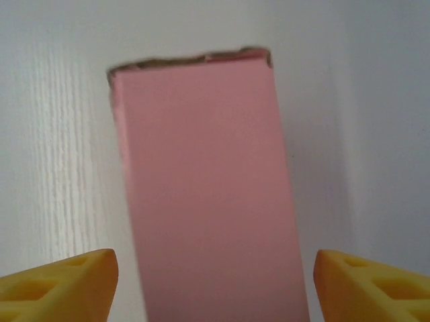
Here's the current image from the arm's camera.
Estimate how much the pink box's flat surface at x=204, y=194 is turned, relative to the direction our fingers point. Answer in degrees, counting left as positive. -4
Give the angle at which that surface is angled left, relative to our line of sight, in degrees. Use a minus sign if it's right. 0
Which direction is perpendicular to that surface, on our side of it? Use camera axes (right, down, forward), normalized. x=0.05, y=-0.01, z=-1.00
